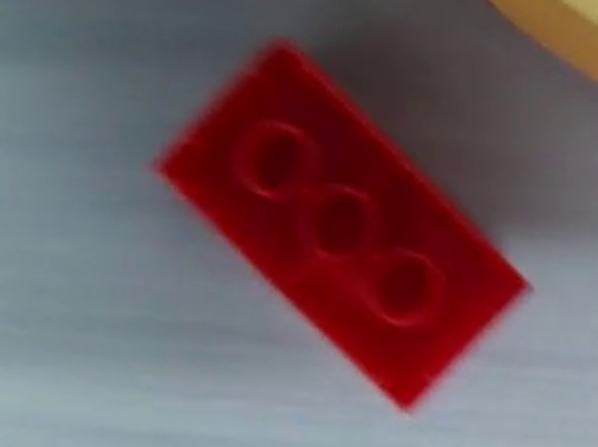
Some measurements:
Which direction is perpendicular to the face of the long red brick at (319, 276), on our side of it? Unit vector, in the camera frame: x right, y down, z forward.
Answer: [-0.06, -0.03, -1.00]
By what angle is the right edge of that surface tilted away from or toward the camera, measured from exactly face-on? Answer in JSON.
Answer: {"direction": "toward", "degrees": 2}
